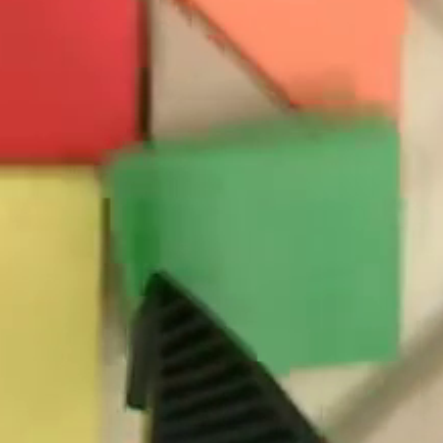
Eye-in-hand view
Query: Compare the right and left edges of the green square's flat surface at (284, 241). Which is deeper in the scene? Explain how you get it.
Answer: Normal (right, down, forward): [0.22, 0.14, -0.96]
Result: the right edge
